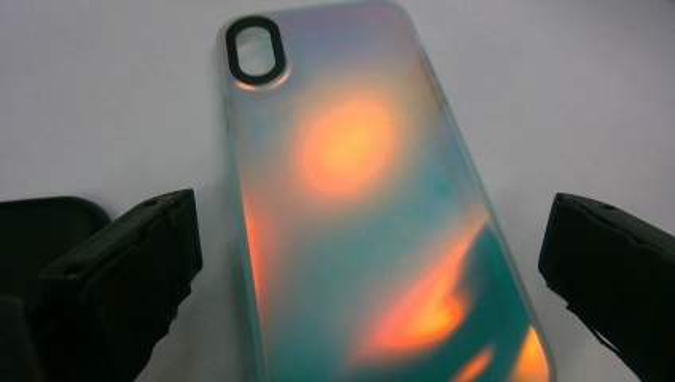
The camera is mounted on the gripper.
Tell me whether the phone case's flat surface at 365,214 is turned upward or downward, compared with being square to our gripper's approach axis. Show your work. Normal (right, down, forward): x=0.04, y=-0.40, z=-0.92
Fingers: x=0.00, y=-0.30, z=0.95
Result: up
